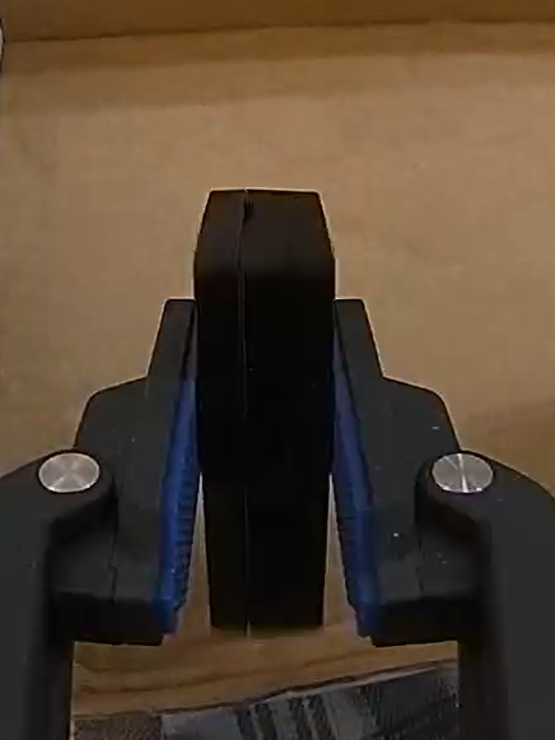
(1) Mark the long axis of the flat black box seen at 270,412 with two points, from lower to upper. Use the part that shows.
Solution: 261,632 and 278,190
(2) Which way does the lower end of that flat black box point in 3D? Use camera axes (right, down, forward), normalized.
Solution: (-0.04, 0.99, 0.12)
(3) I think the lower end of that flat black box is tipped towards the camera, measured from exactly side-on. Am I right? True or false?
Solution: false
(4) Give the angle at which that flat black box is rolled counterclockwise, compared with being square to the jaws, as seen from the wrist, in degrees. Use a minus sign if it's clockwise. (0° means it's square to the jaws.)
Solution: -2
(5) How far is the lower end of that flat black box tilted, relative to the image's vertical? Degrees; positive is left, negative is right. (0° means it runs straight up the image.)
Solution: 2
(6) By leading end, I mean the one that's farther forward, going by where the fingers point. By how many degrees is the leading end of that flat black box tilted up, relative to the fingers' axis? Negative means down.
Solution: 63
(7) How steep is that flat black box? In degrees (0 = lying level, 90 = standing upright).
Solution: 31 deg
